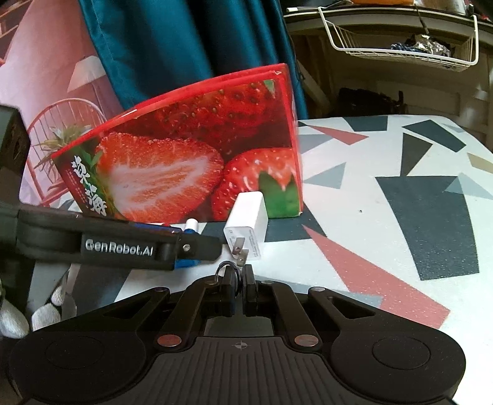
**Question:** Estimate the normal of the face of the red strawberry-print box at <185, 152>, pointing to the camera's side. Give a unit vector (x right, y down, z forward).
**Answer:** [-0.19, 0.58, -0.79]

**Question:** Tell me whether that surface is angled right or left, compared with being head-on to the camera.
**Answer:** left

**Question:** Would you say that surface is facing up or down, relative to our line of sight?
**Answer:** down

